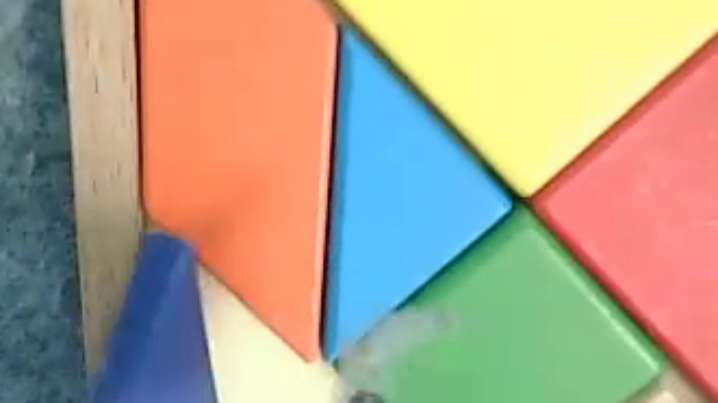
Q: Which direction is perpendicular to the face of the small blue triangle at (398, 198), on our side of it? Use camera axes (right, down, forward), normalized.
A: [0.10, 0.28, -0.95]
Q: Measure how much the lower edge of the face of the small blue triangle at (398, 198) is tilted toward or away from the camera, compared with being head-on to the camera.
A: 17 degrees away from the camera
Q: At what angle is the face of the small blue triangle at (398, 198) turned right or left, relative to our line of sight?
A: 8 degrees right
